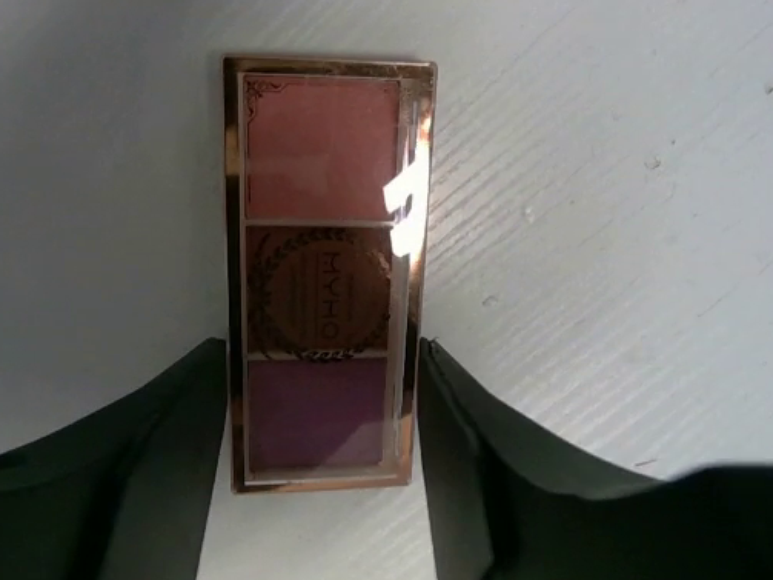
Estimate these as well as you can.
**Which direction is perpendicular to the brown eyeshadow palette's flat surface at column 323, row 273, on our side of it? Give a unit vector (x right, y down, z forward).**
x=0.20, y=0.26, z=-0.95

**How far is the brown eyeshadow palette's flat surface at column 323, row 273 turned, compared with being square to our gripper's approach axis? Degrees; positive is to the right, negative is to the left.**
10

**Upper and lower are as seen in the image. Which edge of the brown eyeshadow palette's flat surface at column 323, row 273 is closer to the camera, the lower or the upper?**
Upper

